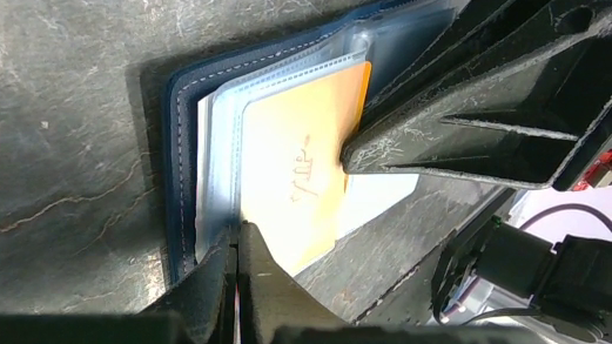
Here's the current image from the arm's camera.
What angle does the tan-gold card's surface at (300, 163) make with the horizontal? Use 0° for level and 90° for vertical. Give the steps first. Normal (right, down, forward): x=0.73, y=0.42, z=-0.55
Up: x=0.78, y=0.38, z=-0.49
Result: 5°
